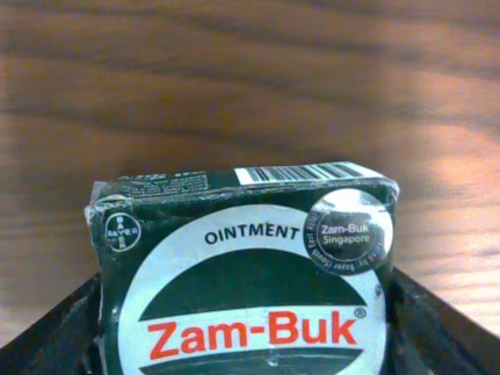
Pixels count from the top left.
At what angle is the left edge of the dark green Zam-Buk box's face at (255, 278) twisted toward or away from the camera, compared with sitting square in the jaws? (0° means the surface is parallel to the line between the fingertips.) Toward by 5 degrees.
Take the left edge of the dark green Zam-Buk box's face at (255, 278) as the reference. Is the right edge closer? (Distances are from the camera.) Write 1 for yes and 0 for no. 0
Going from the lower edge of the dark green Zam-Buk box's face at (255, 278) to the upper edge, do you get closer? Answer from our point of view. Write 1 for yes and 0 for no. 1
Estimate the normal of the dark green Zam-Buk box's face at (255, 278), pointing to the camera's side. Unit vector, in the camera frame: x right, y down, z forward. x=0.12, y=0.14, z=-0.98
